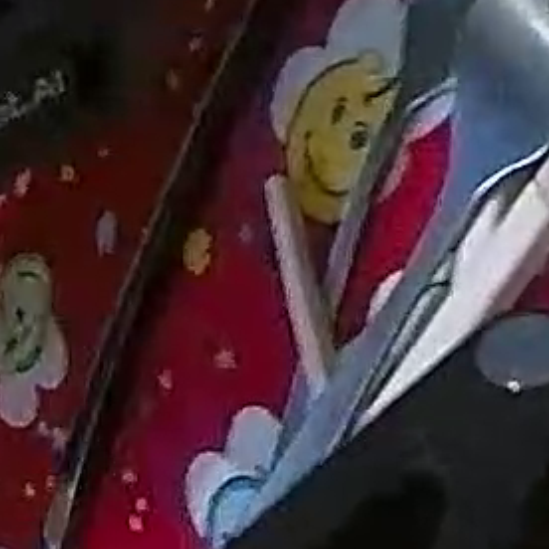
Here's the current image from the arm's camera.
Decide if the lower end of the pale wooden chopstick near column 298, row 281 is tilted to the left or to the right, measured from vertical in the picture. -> to the right
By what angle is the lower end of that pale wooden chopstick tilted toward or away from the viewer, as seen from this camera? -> toward the viewer by 22°
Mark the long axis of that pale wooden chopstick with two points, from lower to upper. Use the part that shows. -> column 327, row 389 and column 274, row 172
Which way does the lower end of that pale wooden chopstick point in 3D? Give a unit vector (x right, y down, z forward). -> x=0.15, y=0.91, z=-0.38
